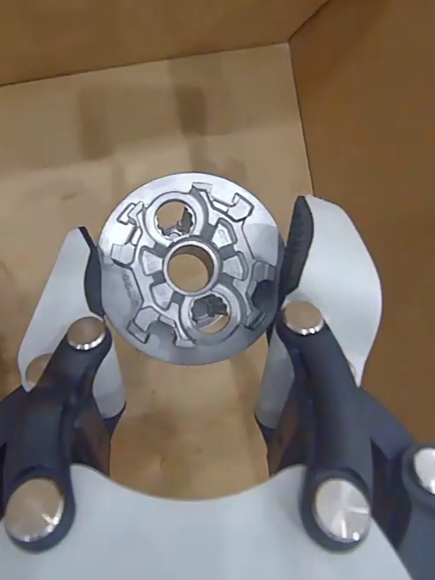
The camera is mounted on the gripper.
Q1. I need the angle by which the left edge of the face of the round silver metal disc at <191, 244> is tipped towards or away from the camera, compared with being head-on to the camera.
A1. 1° towards

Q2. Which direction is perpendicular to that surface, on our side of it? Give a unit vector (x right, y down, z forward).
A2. x=0.07, y=0.03, z=-1.00

